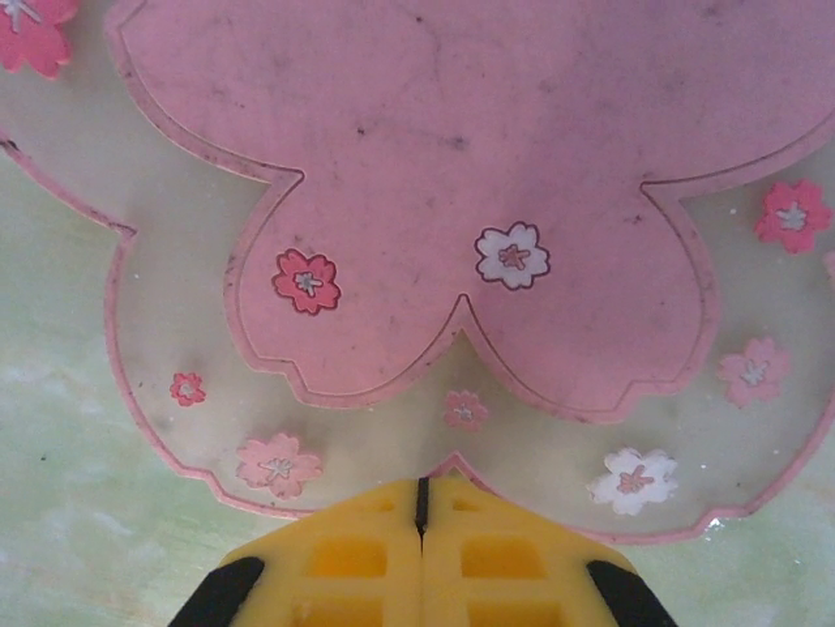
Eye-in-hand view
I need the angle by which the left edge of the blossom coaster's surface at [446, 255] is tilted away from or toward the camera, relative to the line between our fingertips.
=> away from the camera by 4 degrees
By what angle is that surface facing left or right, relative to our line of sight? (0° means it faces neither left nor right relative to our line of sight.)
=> left by 2 degrees
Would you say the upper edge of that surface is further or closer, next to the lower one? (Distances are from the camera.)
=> closer
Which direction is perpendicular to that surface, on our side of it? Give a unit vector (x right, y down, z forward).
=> (-0.09, 0.36, -0.93)
